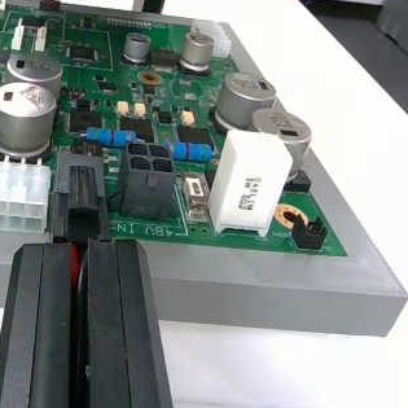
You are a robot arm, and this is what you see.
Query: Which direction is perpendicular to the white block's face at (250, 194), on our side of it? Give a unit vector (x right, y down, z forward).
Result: x=0.20, y=0.67, z=-0.71
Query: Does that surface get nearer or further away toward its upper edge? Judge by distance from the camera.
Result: Nearer
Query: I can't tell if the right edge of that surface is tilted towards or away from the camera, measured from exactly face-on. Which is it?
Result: Away
